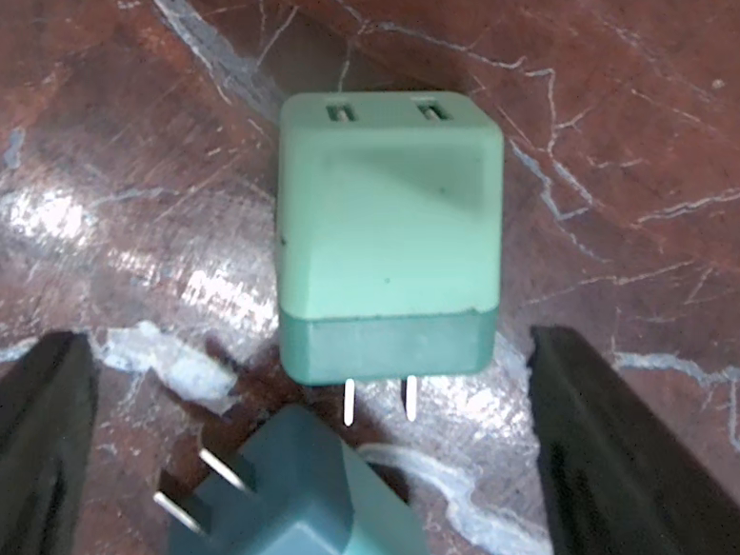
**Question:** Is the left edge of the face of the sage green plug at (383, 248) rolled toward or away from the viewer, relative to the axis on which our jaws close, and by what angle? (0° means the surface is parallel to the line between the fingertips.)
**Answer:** 4° toward the viewer

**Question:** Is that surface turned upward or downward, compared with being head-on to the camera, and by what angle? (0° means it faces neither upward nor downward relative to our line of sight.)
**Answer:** 28° downward

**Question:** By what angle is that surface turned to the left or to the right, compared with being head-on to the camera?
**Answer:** 12° to the right

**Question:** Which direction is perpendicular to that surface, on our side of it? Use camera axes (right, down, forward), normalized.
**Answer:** (0.16, 0.49, -0.86)

